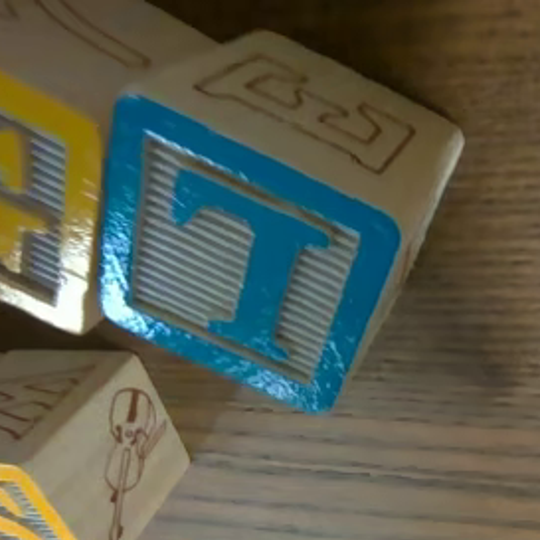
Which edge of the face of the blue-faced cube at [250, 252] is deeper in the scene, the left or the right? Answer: The left edge
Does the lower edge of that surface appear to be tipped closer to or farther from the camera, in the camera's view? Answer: Farther from the camera
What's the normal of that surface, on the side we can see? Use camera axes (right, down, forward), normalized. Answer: x=-0.42, y=0.47, z=-0.78
